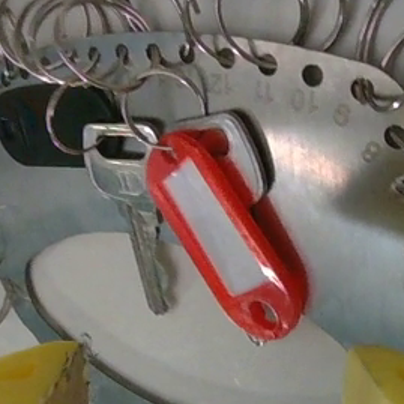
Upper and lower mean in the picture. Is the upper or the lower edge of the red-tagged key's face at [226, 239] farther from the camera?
The lower edge.

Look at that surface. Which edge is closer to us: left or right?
The right edge.

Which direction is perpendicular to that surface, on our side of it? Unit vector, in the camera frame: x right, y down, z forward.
[-0.60, 0.35, -0.72]

